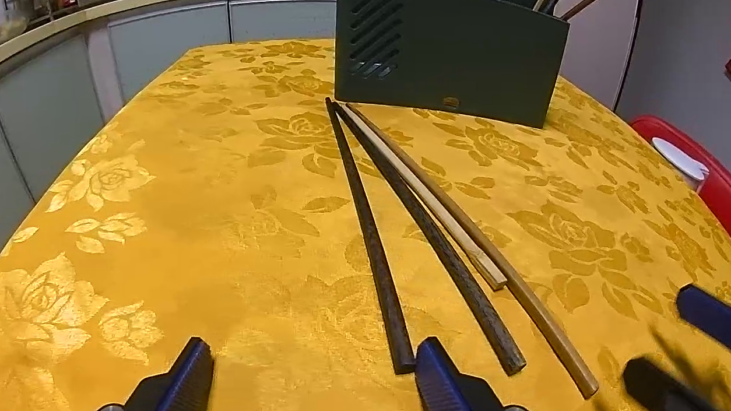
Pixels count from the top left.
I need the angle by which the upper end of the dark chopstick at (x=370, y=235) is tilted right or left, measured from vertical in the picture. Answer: left by 16 degrees
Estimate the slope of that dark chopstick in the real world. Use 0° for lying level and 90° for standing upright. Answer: 1 degree
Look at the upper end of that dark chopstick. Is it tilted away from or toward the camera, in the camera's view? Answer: away
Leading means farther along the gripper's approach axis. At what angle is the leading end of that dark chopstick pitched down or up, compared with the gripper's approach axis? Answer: up by 29 degrees
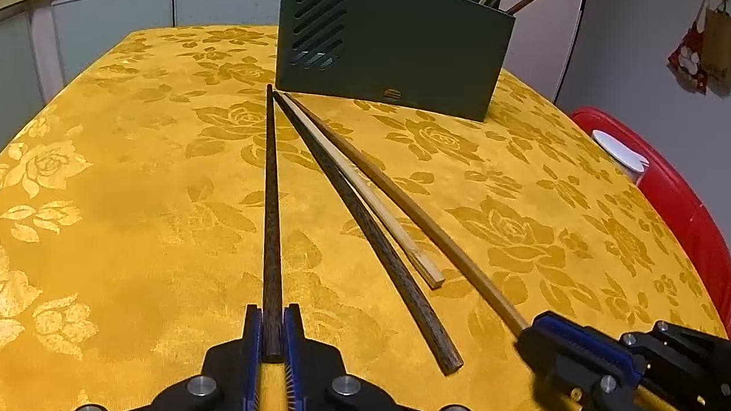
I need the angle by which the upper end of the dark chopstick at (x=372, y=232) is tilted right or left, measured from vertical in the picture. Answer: left by 33 degrees
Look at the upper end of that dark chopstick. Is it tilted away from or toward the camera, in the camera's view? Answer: away
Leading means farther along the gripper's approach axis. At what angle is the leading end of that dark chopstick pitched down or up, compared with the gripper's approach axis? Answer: up by 28 degrees
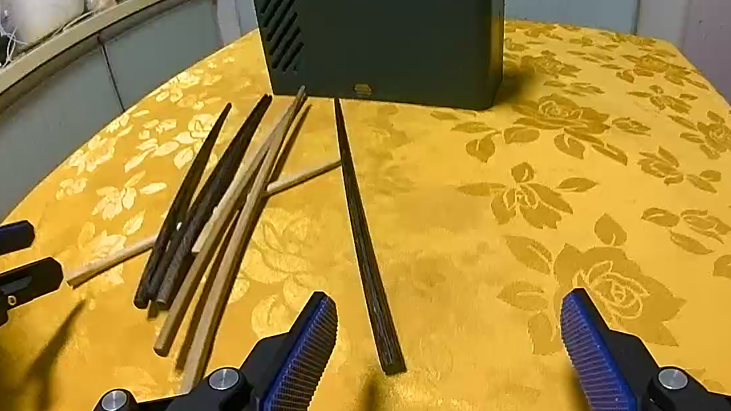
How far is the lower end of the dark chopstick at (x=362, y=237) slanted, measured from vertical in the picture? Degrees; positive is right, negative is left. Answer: 12
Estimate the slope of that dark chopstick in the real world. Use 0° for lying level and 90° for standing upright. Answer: 1 degree
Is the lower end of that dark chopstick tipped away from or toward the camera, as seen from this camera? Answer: toward
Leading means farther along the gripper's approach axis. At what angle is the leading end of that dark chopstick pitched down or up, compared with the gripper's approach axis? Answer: up by 22 degrees
